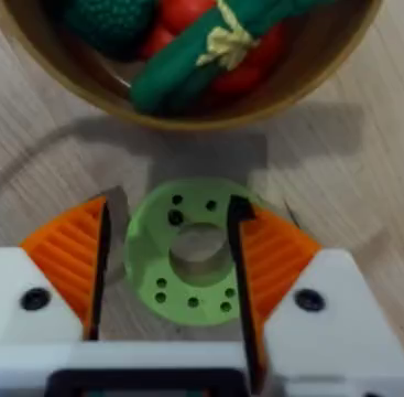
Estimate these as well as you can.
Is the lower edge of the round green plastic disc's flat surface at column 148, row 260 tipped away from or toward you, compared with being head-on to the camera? Away.
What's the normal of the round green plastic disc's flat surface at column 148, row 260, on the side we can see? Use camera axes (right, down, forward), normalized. [0.11, 0.18, -0.98]
